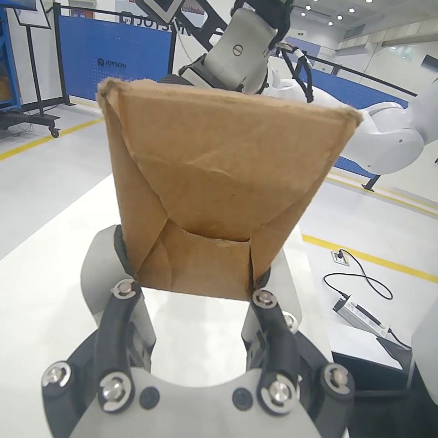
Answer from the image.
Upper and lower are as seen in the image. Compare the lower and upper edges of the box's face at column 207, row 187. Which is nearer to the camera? upper
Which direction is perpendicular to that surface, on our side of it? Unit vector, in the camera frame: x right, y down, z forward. [0.01, 0.53, -0.85]
